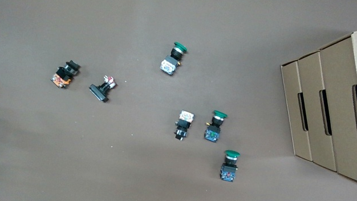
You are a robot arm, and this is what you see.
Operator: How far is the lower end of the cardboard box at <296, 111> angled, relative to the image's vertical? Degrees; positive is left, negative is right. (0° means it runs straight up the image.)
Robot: -8
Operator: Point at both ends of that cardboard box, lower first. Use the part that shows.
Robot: <303, 160> and <288, 62>
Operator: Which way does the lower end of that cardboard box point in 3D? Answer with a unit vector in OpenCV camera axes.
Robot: (0.20, 0.98, -0.03)
